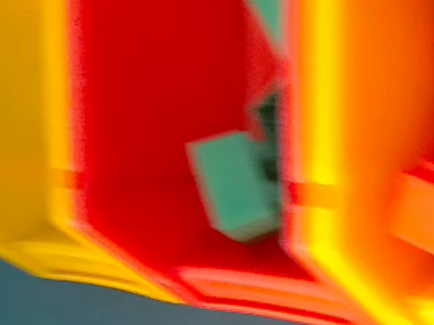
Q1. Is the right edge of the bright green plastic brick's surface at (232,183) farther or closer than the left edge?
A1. Closer.

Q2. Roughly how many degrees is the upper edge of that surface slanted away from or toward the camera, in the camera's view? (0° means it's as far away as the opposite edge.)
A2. 4 deg toward.

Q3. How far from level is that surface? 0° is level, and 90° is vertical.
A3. 15 deg.

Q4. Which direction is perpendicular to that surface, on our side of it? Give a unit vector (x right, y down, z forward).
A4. (-0.58, 0.03, -0.82)

